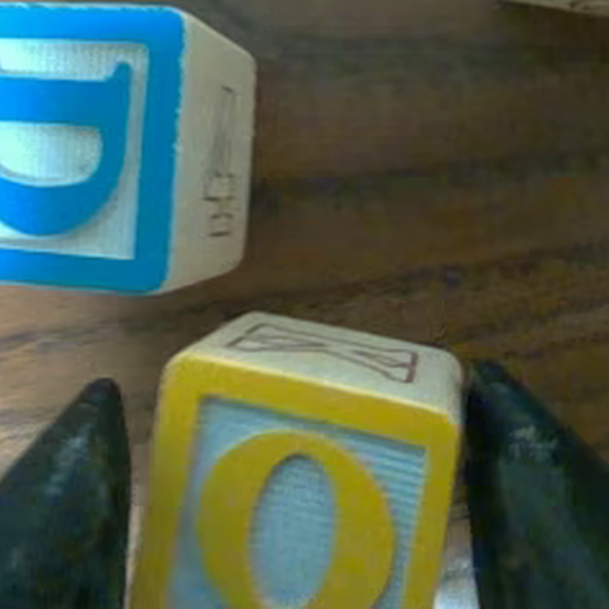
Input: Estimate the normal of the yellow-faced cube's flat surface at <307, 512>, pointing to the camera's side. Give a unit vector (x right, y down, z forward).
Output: (-0.15, 0.09, -0.98)
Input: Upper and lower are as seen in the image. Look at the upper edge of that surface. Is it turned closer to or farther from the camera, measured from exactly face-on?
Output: closer
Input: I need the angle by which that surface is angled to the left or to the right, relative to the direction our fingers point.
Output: 12 degrees left
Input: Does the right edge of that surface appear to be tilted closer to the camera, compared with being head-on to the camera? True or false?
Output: true
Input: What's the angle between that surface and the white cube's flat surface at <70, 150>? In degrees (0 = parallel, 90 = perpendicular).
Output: 3 degrees
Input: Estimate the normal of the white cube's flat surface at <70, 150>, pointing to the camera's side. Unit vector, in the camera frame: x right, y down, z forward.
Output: (-0.18, 0.13, -0.98)
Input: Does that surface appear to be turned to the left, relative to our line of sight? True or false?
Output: true
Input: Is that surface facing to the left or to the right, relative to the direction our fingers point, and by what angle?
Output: 14 degrees left
